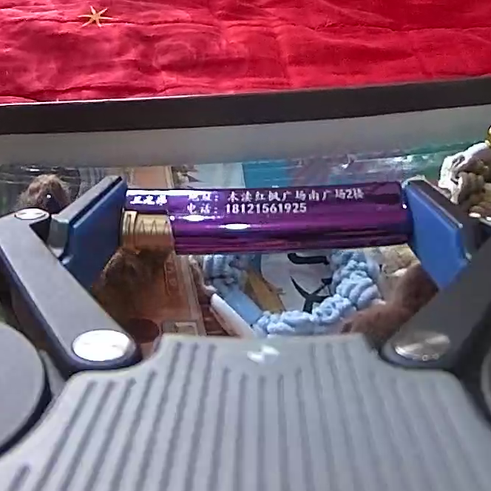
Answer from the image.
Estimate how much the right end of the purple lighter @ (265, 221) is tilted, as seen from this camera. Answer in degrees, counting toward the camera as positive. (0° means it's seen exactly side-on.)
3
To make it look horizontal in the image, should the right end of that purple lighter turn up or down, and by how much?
turn it down by 1 degree
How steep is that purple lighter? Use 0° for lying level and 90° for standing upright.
7 degrees
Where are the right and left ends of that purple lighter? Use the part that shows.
(409, 215) and (121, 218)
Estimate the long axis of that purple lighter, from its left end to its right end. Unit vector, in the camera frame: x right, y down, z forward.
x=1.00, y=0.00, z=-0.08
